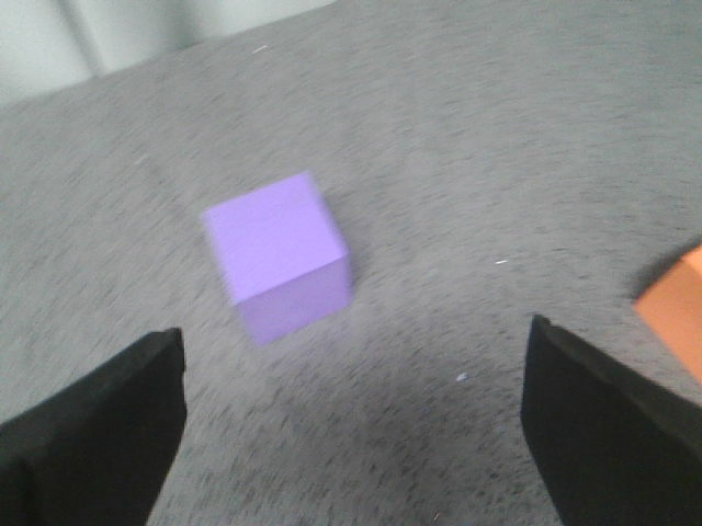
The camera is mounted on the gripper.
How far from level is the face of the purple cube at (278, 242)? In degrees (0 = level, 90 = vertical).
1°.
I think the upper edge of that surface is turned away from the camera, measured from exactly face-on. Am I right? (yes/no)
Yes.
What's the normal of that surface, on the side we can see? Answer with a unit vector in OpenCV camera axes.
x=-0.07, y=-0.47, z=-0.88
